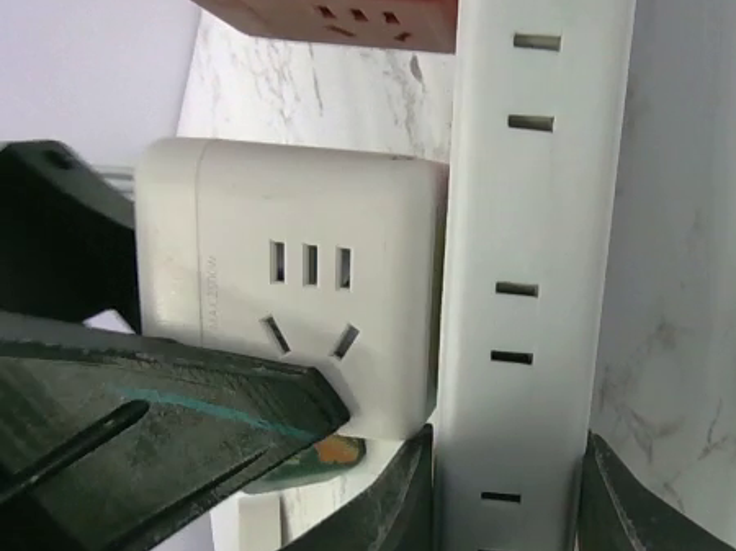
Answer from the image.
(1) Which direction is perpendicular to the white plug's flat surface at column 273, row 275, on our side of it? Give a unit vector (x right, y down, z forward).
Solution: x=-0.26, y=0.12, z=-0.96
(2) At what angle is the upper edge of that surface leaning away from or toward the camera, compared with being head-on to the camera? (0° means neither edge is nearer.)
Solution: 8° toward the camera
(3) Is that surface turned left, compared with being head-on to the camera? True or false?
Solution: true
